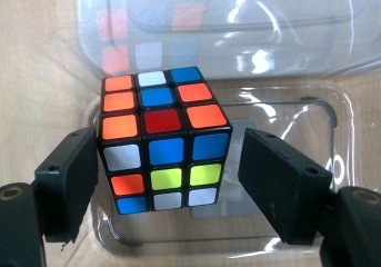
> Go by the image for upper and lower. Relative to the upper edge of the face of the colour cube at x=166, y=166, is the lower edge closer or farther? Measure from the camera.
farther
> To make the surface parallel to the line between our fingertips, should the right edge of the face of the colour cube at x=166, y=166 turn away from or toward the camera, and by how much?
turn it toward the camera by 4 degrees
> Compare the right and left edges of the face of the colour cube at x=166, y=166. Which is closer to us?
left
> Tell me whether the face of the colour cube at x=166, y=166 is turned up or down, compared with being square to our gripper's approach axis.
down
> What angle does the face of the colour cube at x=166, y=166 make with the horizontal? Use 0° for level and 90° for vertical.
37 degrees
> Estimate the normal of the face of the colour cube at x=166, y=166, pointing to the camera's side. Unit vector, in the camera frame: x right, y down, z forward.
x=0.22, y=0.63, z=-0.75
